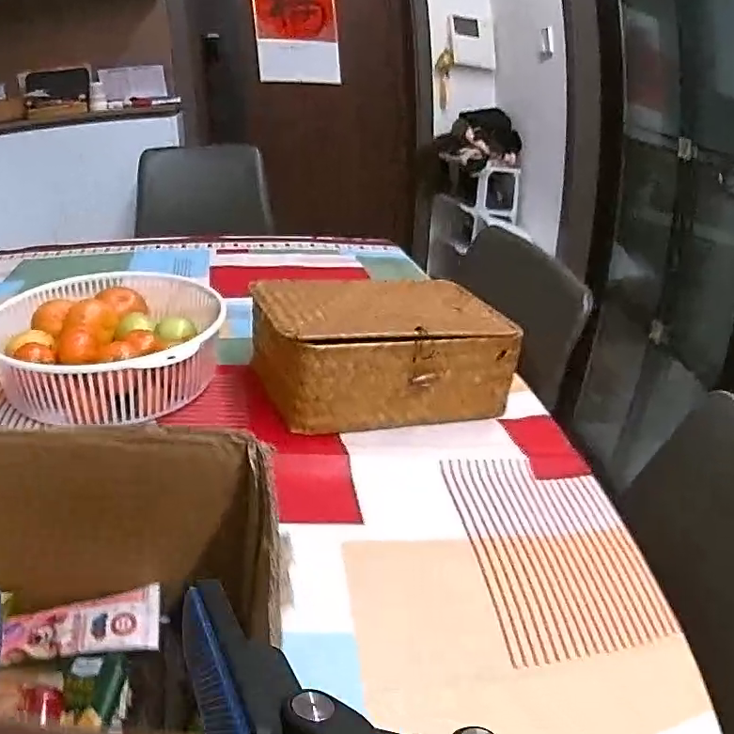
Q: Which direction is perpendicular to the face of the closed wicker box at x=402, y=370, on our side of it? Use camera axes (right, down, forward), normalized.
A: (0.39, 0.41, -0.83)
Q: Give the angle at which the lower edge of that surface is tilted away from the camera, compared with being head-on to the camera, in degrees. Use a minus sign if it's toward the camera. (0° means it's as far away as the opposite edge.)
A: 27
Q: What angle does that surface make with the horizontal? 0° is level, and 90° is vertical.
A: 87 deg
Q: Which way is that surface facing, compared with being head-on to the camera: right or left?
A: Right
